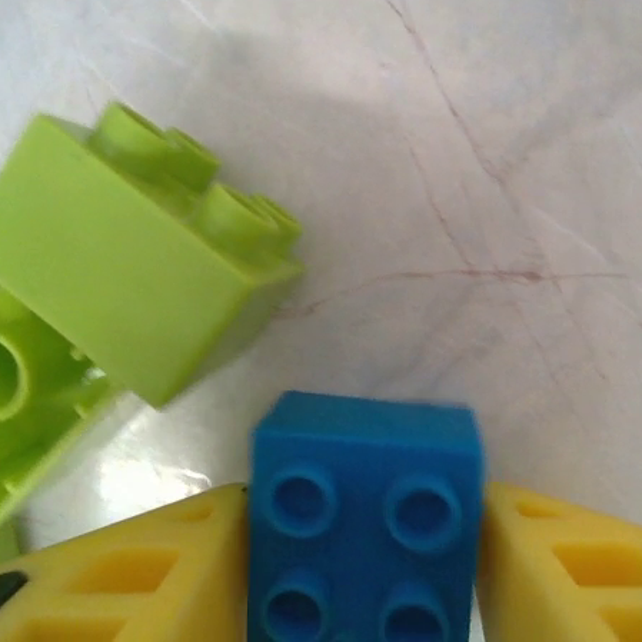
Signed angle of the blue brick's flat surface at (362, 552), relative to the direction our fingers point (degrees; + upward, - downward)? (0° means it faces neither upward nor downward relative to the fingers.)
20

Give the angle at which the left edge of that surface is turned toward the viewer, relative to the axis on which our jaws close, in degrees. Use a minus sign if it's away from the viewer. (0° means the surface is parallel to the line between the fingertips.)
-3

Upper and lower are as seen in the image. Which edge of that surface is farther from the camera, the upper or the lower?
The lower edge.

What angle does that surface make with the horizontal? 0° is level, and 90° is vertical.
3°.

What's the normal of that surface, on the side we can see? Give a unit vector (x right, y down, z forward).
[-0.12, 0.14, -0.98]

